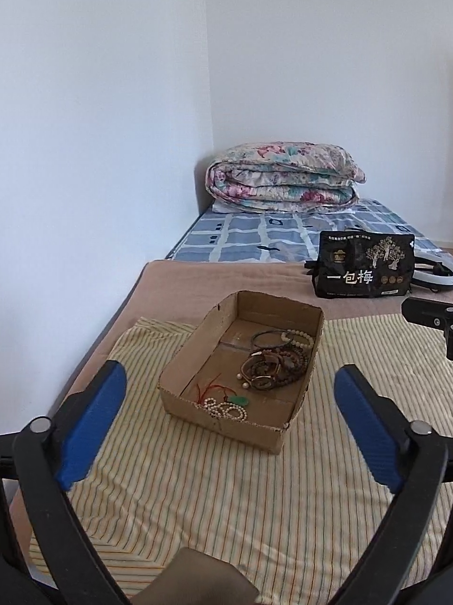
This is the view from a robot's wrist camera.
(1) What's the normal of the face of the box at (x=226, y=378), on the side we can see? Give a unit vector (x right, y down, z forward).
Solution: [-0.04, -0.84, -0.55]
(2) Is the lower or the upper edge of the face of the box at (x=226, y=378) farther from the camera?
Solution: Upper.
